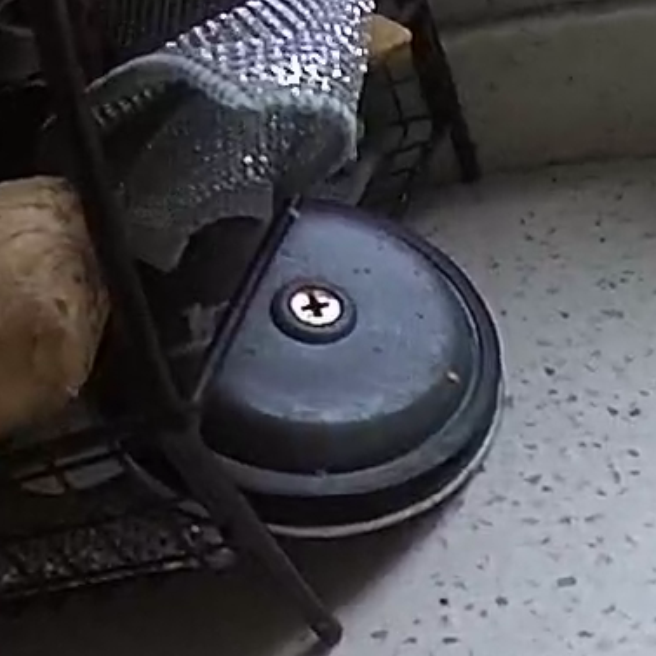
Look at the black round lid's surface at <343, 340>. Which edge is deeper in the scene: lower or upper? The upper edge.
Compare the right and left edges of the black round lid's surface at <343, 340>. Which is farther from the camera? The right edge.
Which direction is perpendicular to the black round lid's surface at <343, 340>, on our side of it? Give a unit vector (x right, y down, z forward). [0.27, -0.65, -0.71]
